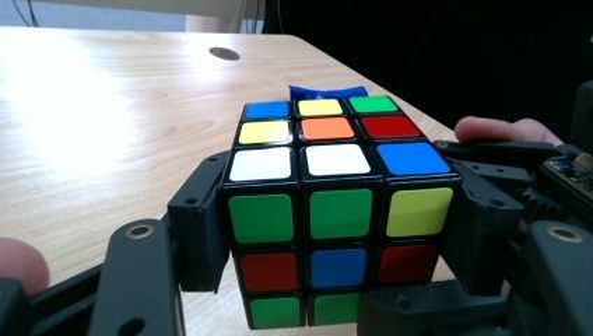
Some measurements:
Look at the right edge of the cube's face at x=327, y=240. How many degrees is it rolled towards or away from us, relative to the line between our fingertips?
away from us by 1°
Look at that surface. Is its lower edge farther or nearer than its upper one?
farther
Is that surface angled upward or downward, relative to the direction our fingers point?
downward
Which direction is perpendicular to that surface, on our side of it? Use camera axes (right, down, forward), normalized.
(0.02, 0.47, -0.88)
